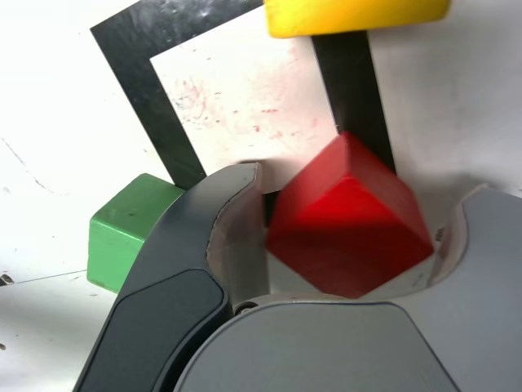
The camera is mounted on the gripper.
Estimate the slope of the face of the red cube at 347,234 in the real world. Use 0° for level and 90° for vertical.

5°

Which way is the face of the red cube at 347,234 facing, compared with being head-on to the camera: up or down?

down

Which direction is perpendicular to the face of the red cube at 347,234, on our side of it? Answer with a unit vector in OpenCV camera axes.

(-0.22, 0.56, -0.80)

